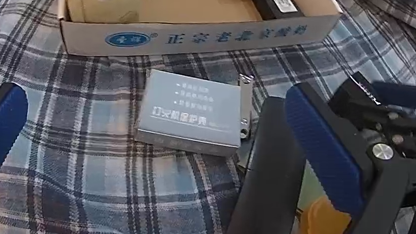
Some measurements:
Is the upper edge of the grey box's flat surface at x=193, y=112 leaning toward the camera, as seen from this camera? No.
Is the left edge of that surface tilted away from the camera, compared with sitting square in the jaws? No.
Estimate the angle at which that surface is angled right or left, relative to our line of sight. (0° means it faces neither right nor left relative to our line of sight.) Right by 17°.
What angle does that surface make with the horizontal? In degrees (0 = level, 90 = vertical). 3°.
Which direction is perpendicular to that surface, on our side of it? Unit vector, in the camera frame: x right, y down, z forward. [0.29, -0.47, -0.83]
